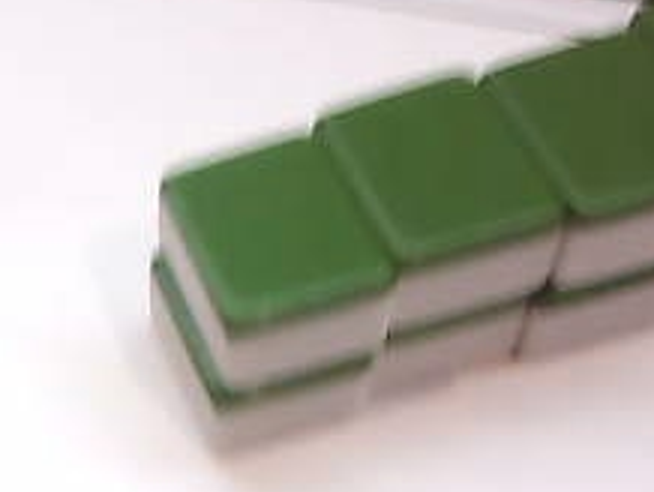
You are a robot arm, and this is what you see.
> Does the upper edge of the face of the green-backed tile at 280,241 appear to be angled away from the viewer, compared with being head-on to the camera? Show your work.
Normal (right, down, forward): [0.02, -0.65, -0.76]
Result: Yes
